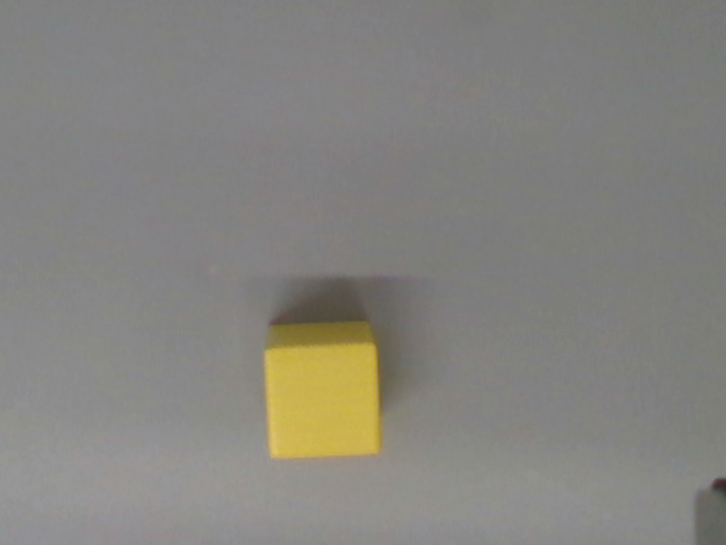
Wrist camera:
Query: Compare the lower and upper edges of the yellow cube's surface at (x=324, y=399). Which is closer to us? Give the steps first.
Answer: Normal (right, down, forward): (0.07, 0.18, -0.98)
Result: upper
